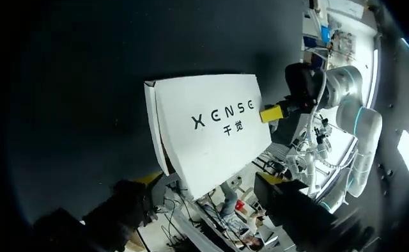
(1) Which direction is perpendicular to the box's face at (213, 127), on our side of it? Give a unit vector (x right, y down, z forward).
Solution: (0.55, -0.07, -0.83)
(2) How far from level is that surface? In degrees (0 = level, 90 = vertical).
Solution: 29 degrees.
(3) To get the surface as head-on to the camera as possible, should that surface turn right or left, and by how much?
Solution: Turn it left by 38 degrees.
